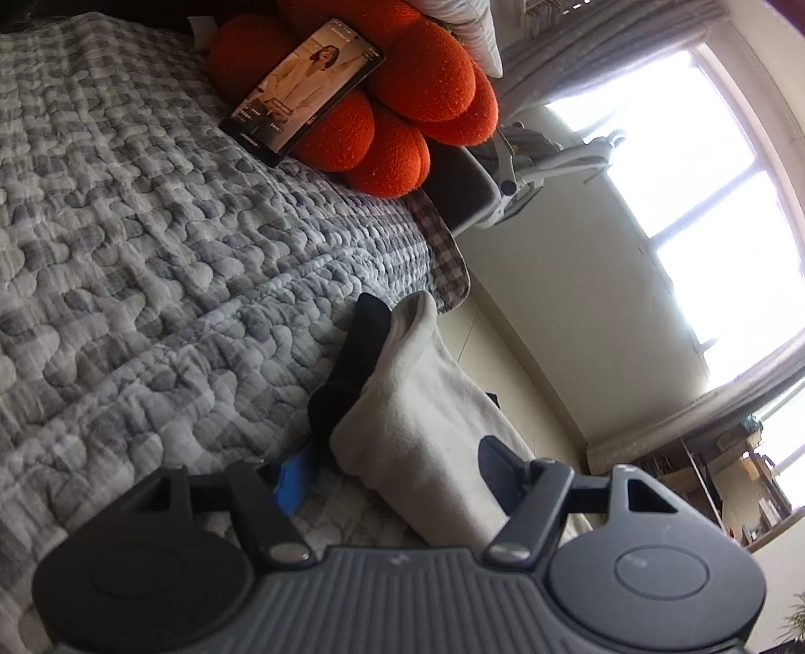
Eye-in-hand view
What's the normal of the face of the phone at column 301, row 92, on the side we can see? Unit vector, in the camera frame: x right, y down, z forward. [0.22, 0.40, -0.89]
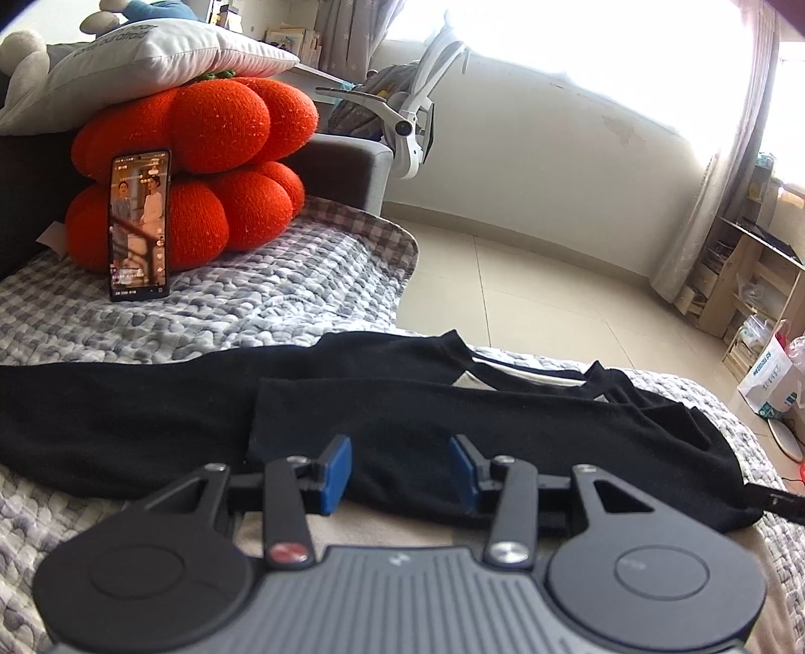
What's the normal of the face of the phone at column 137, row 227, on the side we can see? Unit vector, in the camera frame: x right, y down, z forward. [0.34, 0.24, -0.91]
